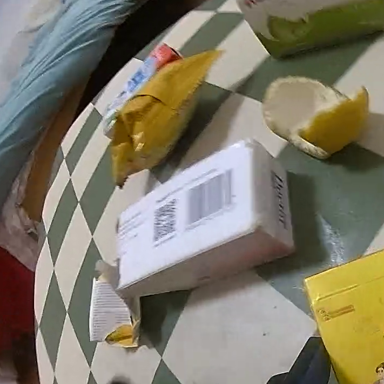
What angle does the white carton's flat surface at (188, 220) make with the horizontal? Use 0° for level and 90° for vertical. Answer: 2°
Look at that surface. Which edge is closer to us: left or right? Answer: the right edge
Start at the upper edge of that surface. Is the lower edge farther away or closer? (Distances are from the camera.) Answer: closer
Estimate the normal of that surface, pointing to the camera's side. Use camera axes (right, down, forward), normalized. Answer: [-0.67, -0.37, -0.65]
